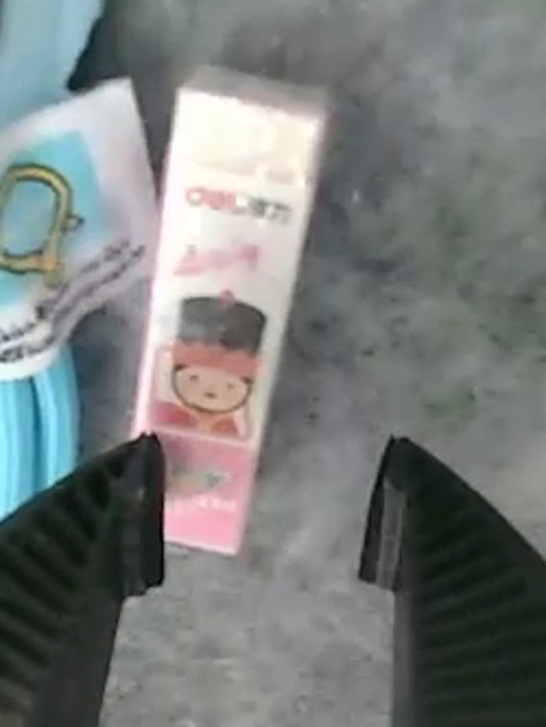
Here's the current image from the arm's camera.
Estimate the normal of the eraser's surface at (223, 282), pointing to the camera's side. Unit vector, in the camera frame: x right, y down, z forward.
x=-0.04, y=0.52, z=-0.86
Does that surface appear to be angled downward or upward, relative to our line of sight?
downward
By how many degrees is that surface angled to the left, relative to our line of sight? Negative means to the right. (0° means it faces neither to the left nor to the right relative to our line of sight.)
5
